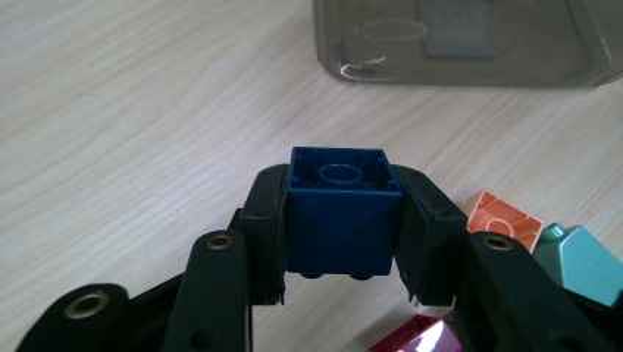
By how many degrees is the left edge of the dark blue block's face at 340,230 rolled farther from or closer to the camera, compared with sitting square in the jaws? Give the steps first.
Normal (right, down, forward): (0.01, 0.31, -0.95)
Line between the fingertips: (1.00, 0.00, 0.00)
Result: 0°.
